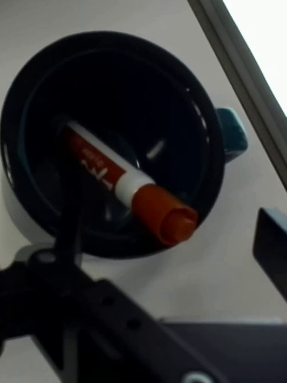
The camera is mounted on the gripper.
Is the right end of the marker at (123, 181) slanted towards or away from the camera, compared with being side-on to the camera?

Towards

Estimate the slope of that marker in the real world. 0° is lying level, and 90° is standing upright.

48 deg

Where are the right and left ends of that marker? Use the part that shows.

(187, 240) and (60, 123)

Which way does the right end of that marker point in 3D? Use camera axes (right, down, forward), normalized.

[0.51, 0.46, -0.72]

